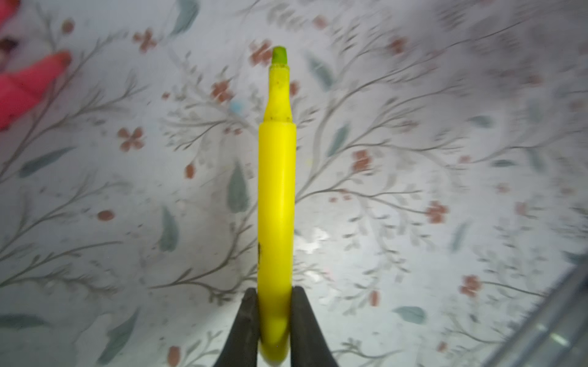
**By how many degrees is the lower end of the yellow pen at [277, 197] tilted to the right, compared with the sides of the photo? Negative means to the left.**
-1

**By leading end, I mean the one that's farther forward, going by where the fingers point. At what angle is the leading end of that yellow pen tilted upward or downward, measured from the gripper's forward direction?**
69 degrees upward

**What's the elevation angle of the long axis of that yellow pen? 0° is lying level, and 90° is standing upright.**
7 degrees

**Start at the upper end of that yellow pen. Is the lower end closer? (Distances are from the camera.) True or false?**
false

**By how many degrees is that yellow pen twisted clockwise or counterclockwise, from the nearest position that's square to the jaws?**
1 degree clockwise

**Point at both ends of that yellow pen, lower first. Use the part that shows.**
[273, 364] and [279, 46]

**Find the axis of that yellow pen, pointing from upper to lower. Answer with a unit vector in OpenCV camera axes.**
[-0.03, 0.99, 0.10]

